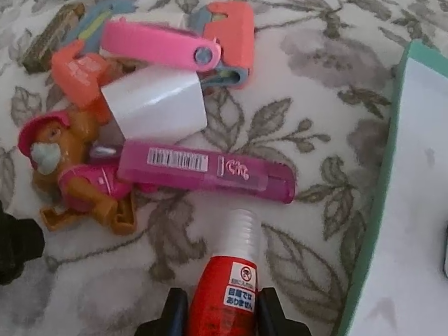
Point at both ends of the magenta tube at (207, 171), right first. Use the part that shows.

(296, 185) and (117, 159)

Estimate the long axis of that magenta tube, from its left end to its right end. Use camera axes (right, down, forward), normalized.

x=0.97, y=0.15, z=0.17

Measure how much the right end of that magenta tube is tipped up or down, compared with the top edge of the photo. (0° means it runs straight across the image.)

8° down.

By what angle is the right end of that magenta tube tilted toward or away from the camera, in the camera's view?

7° away from the camera.

